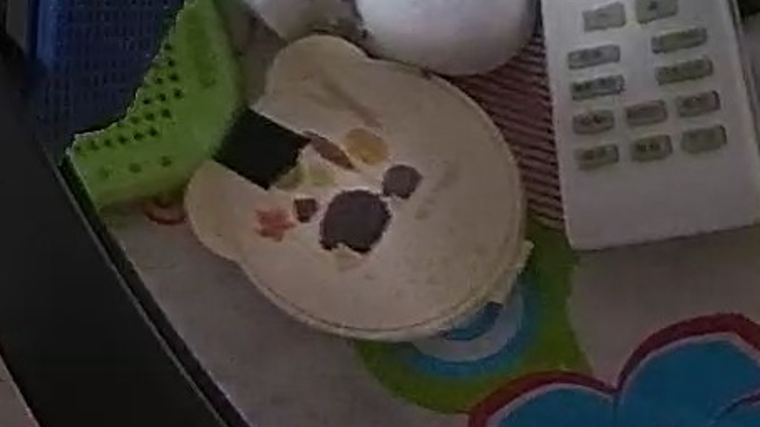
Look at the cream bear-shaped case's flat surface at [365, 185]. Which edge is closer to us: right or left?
the right edge
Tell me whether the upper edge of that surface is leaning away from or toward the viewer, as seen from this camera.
away from the viewer
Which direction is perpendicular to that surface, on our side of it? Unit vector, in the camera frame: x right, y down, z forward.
(-0.30, -0.21, -0.93)
